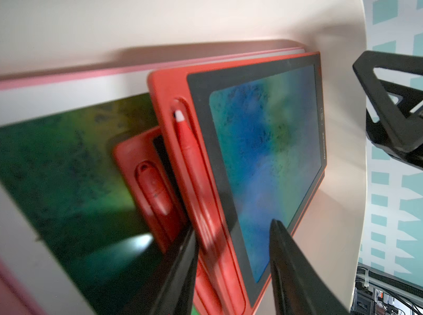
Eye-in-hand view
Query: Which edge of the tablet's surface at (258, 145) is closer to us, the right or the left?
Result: The left edge
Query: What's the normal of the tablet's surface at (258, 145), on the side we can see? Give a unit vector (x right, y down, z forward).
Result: (0.67, 0.06, -0.74)
